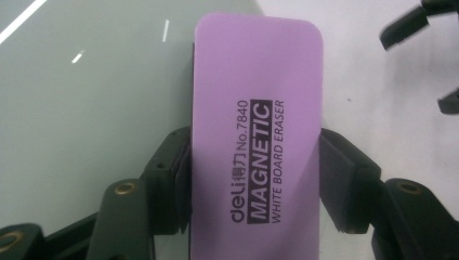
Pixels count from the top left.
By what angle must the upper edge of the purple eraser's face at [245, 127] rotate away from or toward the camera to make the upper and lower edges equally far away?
Turn it toward the camera by 5 degrees.

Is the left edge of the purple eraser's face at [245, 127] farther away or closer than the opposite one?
Closer.

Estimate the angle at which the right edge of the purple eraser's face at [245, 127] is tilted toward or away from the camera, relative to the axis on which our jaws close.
Away from the camera by 8 degrees.

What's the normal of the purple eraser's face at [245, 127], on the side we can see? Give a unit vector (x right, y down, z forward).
(0.14, -0.07, -0.99)

